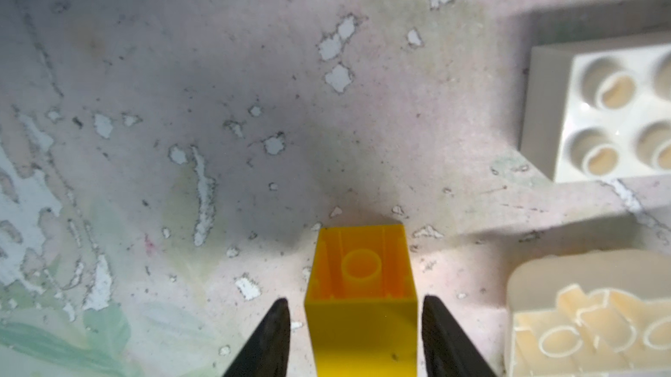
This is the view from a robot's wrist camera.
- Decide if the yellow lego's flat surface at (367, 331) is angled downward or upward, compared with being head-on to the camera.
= Downward
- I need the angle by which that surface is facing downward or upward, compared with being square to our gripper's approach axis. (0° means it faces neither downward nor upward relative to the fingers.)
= Upward by 7°
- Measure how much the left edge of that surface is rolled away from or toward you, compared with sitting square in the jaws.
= Away from me by 3°
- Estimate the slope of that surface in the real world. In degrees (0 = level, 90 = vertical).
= 4°
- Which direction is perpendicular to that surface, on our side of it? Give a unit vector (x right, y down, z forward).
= [-0.11, 0.47, -0.87]
